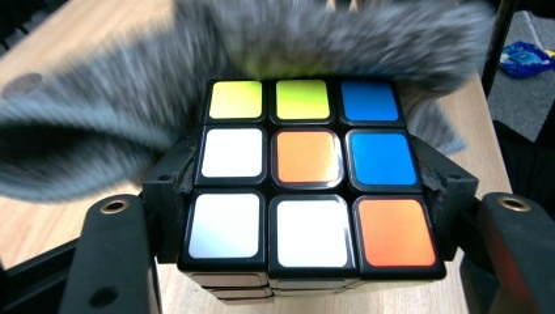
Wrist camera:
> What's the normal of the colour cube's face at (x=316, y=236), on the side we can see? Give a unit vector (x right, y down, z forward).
(-0.04, -0.52, -0.86)
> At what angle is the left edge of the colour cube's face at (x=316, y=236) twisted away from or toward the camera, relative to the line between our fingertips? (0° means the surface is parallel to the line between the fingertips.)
2 degrees away.
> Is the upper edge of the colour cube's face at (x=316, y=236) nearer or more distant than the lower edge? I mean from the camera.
More distant.
